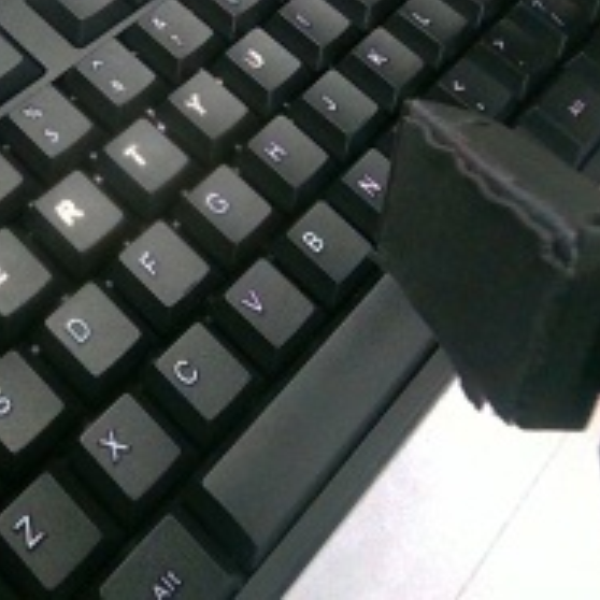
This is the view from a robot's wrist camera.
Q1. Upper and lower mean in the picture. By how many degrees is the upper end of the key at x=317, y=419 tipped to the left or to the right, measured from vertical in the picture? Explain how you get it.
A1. Ends: upper x=413, y=298; lower x=219, y=542
Result: to the right by 39 degrees

